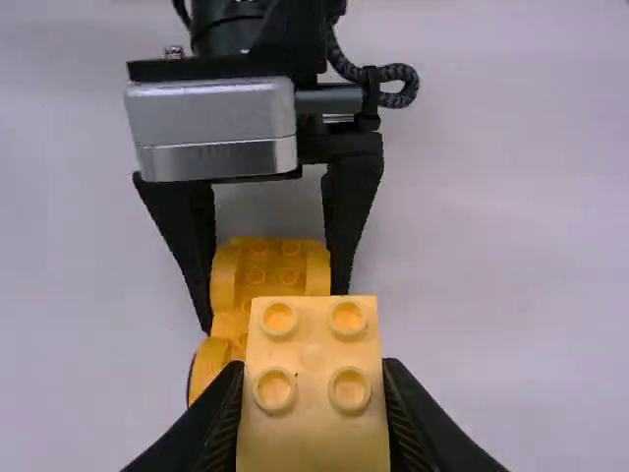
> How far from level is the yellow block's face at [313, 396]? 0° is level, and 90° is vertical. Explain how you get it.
Normal (right, down, forward): [-0.01, -0.53, -0.85]
Up: [0.05, -0.54, -0.84]
Result: 4°
